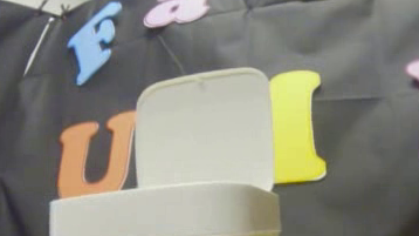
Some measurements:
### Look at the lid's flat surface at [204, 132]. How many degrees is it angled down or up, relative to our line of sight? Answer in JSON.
{"direction": "up", "degrees": 13}

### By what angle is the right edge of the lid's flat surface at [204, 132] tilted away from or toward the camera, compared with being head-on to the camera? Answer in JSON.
{"direction": "toward", "degrees": 22}

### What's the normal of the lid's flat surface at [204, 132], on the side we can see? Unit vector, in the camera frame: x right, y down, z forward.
[-0.35, -0.25, -0.90]

